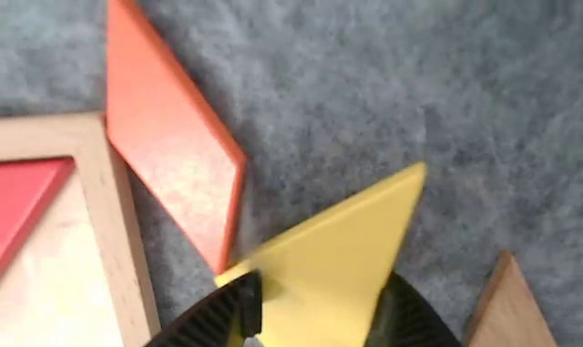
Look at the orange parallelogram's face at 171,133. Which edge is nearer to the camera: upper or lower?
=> The upper edge
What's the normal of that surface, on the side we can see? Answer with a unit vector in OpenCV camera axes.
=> (-0.07, 0.30, -0.95)
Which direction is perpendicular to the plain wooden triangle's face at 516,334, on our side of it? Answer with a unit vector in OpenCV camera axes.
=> (0.04, 0.29, -0.96)
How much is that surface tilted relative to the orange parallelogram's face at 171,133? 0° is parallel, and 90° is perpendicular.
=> 6 degrees
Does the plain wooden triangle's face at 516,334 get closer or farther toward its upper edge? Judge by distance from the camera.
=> Closer
